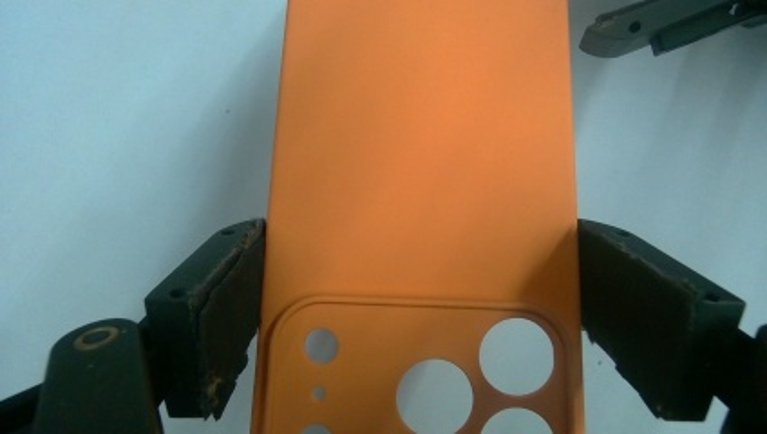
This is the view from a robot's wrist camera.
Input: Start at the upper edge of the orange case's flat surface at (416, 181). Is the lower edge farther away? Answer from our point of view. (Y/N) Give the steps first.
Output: Normal (right, down, forward): (0.02, -0.14, -0.99)
Result: N
